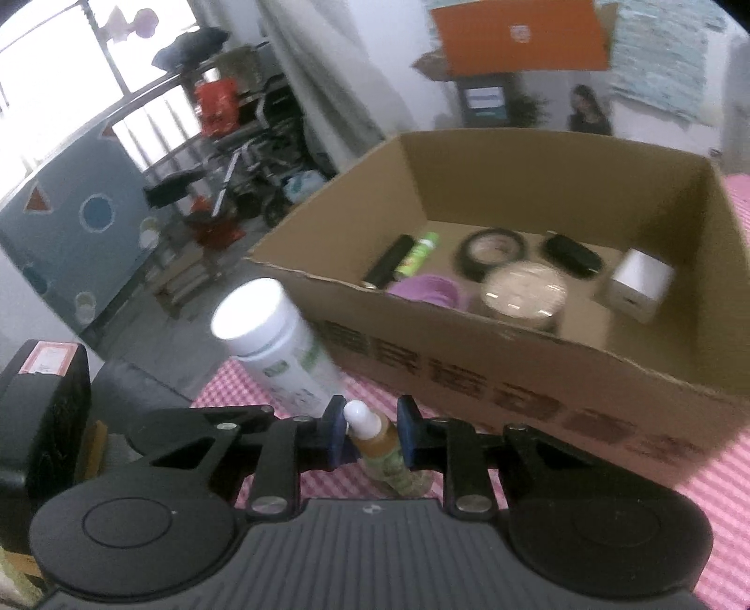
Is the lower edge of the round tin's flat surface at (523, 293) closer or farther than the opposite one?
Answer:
closer
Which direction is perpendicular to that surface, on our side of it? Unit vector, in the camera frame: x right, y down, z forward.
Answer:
(-0.40, -0.59, -0.70)
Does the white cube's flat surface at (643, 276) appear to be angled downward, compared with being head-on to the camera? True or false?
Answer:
false
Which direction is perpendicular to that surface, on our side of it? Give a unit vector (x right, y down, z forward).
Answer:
(-0.32, -0.69, -0.65)
